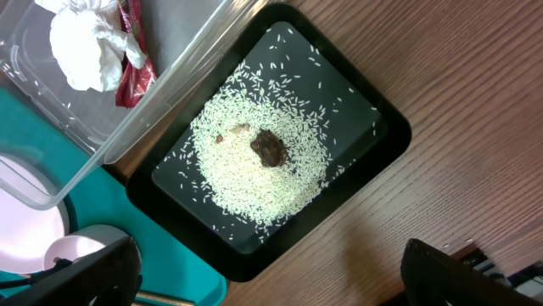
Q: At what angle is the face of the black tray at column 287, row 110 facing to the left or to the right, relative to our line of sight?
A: Left by 2°
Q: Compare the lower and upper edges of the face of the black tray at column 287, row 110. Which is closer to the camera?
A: Upper
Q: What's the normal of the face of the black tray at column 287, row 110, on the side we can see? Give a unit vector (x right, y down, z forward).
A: x=-0.10, y=0.32, z=-0.94
